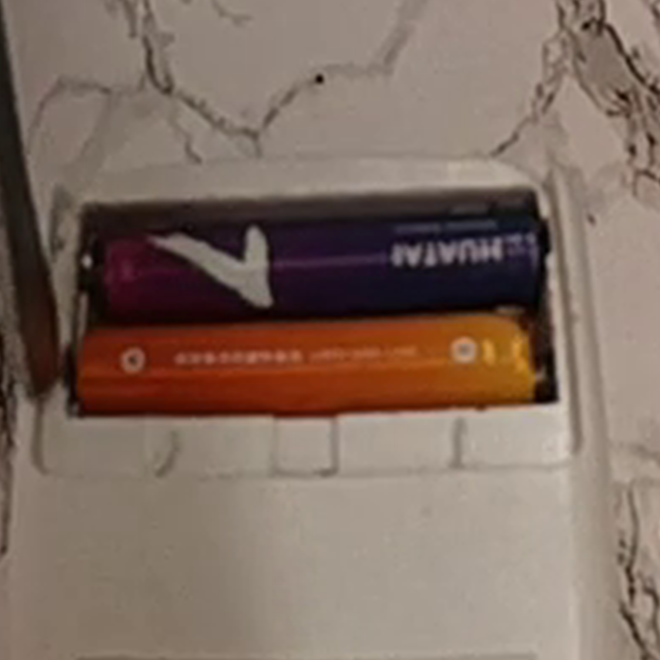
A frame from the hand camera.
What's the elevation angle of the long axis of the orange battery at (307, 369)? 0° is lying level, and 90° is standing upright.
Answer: 14°.
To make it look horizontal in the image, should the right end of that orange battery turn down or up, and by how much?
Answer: Turn it down by 2°.
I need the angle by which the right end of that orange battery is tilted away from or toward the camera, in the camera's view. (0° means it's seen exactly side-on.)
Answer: Toward by 5°.
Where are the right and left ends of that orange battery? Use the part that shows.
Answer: (539, 360) and (75, 373)
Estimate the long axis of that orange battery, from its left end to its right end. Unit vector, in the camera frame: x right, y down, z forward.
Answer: x=1.00, y=-0.03, z=-0.06
